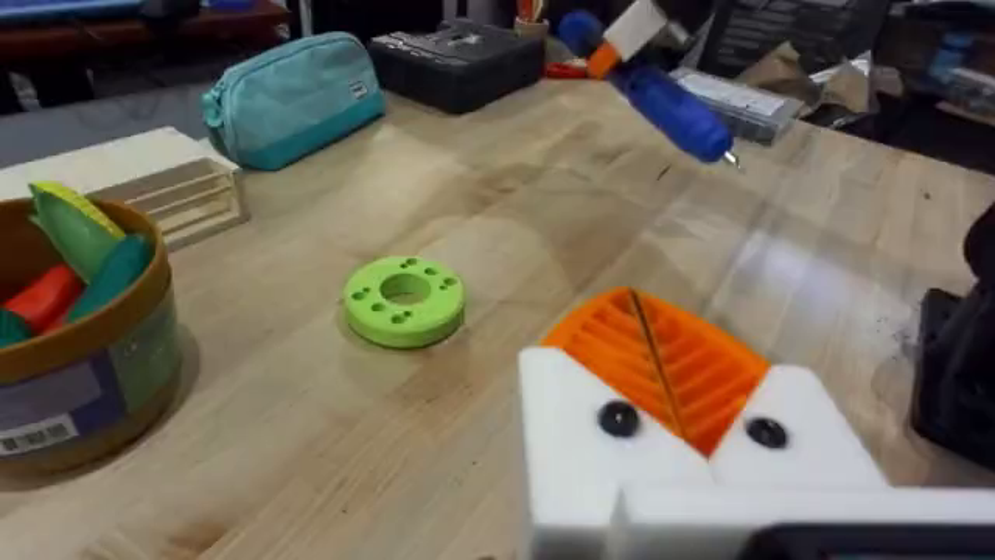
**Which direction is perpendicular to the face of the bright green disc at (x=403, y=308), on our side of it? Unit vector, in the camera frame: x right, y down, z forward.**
[0.10, -0.78, -0.61]

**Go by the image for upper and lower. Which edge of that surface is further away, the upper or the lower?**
upper

